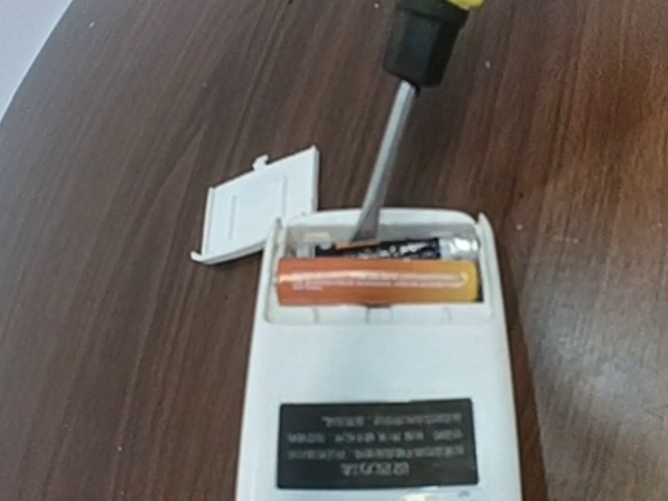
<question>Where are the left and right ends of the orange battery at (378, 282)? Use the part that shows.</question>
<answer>(277, 281) and (478, 283)</answer>
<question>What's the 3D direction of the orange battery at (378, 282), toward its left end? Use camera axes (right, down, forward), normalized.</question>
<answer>(-1.00, -0.01, 0.07)</answer>
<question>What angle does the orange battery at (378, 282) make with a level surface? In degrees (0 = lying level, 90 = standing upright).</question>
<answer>29 degrees</answer>
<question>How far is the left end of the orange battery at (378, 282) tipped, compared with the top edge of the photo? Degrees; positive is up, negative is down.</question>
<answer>1</answer>
